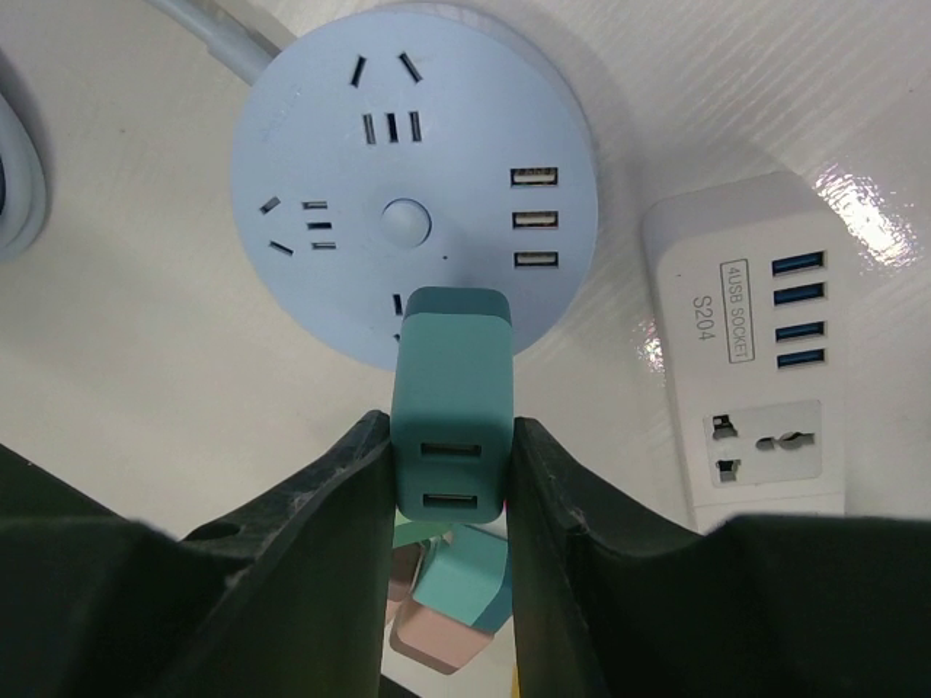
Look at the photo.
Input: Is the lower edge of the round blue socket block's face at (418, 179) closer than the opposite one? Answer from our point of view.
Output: No
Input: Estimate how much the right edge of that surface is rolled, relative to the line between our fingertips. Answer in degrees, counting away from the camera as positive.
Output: -9
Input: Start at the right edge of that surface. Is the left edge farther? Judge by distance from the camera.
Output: Yes
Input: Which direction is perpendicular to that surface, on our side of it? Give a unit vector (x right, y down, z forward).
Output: [-0.16, 0.55, -0.82]
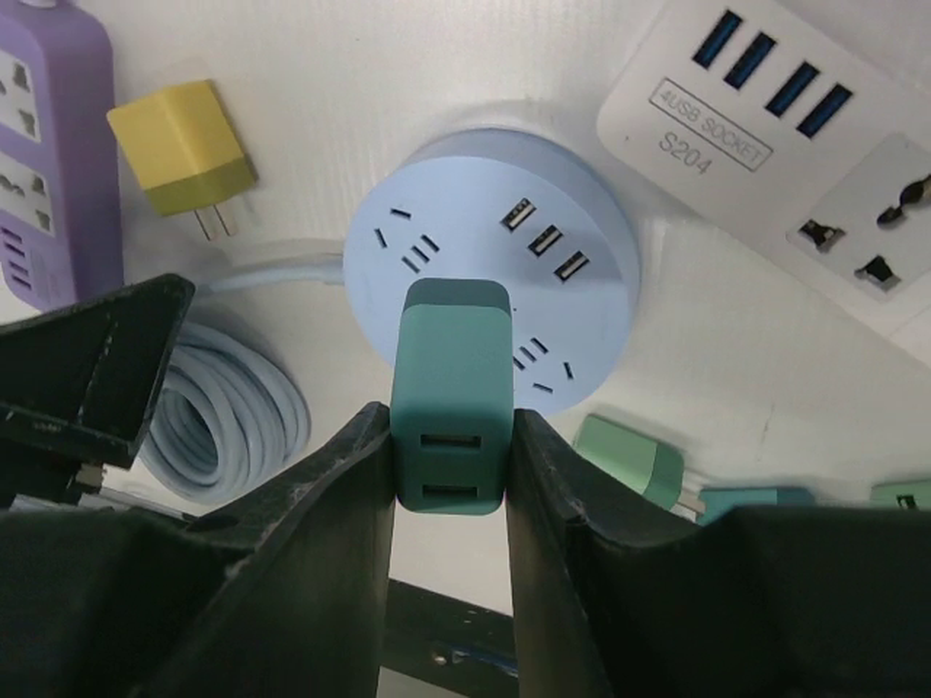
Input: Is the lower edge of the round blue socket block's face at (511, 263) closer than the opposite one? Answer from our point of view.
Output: No
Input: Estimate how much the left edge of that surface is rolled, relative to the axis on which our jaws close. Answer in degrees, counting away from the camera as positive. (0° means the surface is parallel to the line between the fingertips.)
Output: 20
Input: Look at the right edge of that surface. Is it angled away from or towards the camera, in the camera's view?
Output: Towards the camera
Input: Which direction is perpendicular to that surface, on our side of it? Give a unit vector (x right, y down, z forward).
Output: [-0.34, 0.56, -0.76]
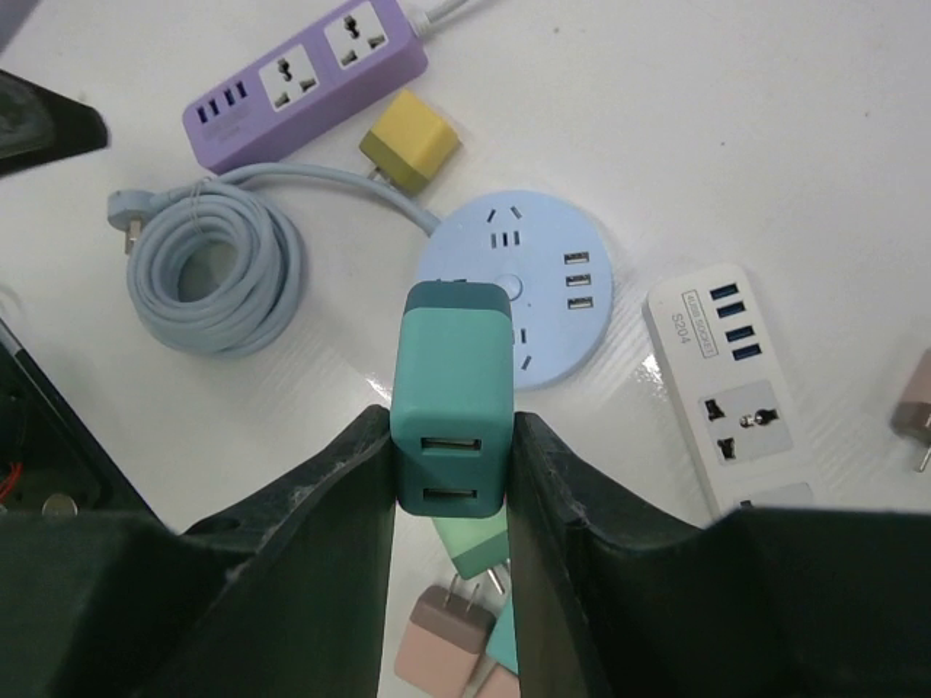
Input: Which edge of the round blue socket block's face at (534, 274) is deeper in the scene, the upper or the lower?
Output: The upper edge
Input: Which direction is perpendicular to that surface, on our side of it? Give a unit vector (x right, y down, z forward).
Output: [-0.25, -0.09, -0.97]
